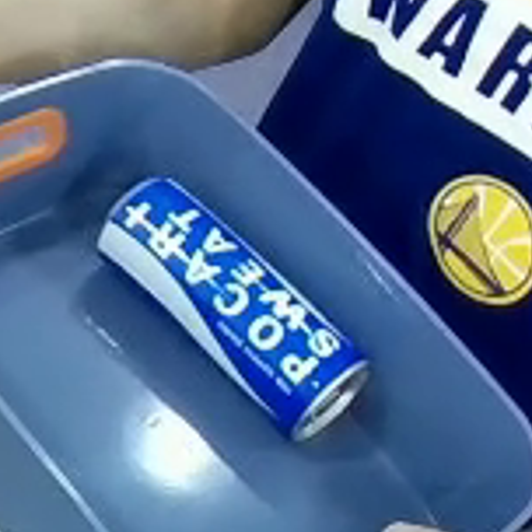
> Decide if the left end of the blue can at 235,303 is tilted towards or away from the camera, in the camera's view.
Away from the camera
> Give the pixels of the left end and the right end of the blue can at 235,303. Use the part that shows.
121,199 and 344,411
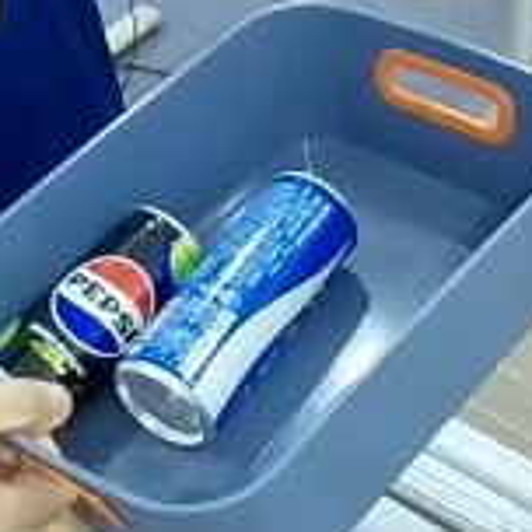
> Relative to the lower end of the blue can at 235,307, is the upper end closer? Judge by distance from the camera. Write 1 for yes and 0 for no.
0
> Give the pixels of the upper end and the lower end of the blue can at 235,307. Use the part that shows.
330,188 and 142,426
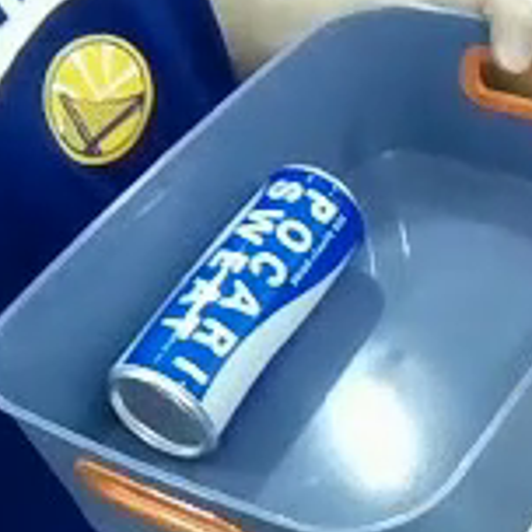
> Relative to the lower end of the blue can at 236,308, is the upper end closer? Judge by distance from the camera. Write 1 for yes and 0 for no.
0
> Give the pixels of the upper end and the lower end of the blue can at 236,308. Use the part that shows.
337,180 and 137,437
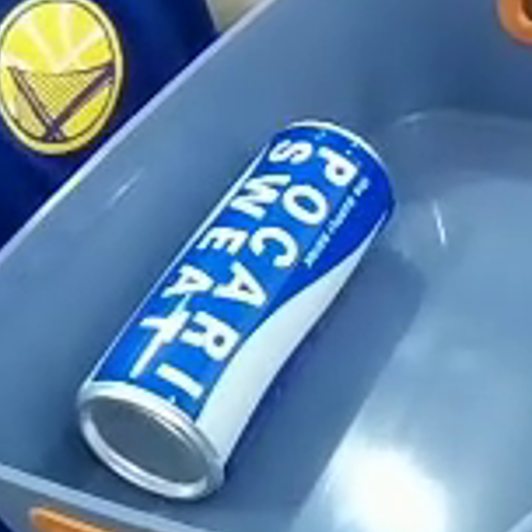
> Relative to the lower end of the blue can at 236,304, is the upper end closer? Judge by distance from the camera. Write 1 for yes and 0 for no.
0
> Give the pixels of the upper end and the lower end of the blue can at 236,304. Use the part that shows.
360,137 and 118,476
